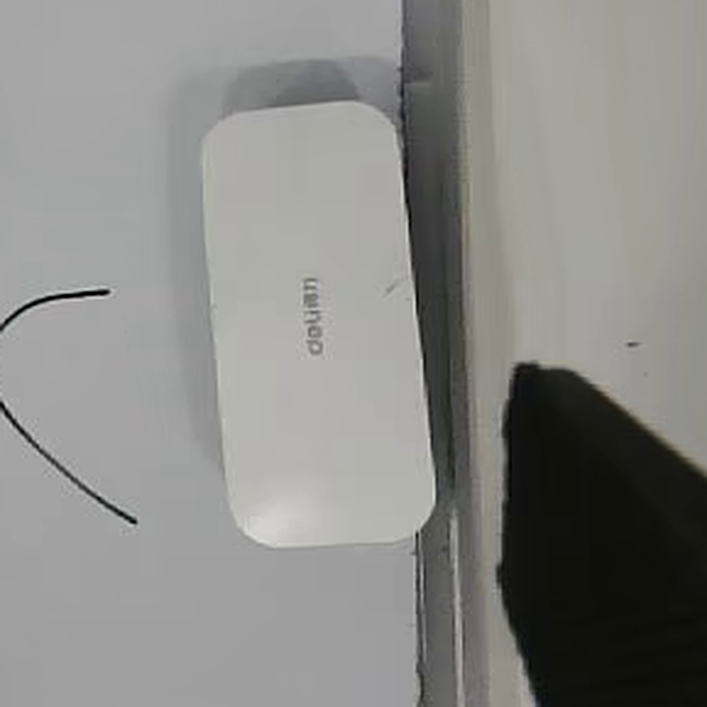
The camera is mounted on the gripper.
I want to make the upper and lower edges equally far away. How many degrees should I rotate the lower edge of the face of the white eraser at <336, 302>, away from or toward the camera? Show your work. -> Normal (right, down, forward): (-0.03, -0.03, -1.00)
Result: turn it 4° away from the camera
